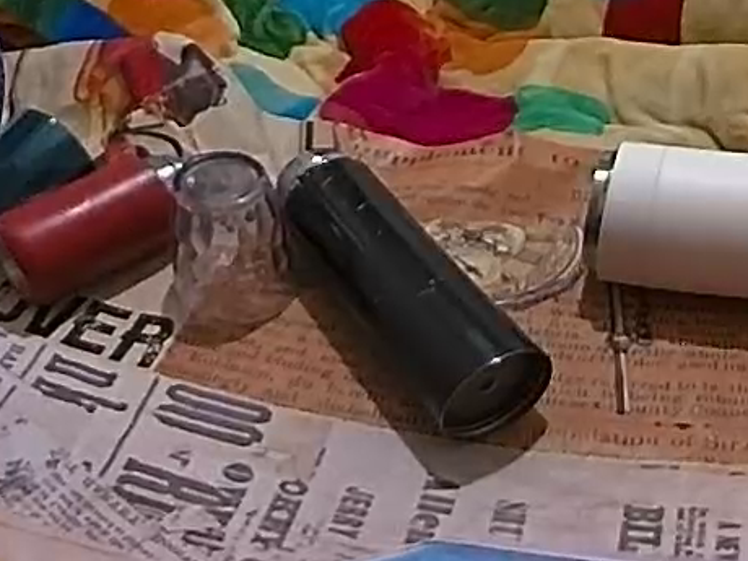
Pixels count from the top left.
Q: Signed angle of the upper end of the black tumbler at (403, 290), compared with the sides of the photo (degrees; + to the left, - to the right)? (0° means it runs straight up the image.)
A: 37
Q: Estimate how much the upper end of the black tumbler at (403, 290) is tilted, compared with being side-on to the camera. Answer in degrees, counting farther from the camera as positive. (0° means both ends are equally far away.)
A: 39
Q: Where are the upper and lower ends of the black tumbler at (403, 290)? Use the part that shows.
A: (304, 153) and (507, 423)
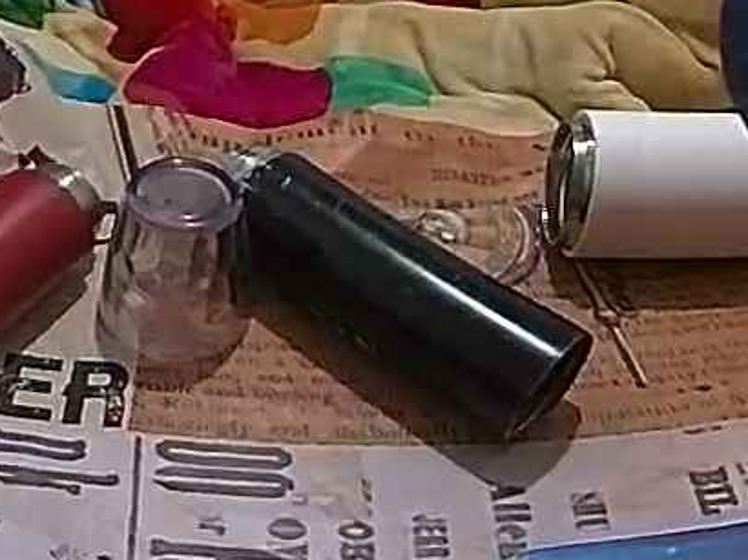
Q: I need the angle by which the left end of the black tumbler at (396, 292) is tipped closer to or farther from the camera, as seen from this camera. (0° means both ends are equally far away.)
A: farther by 22°
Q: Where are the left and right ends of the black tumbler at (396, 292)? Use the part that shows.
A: (239, 175) and (558, 400)
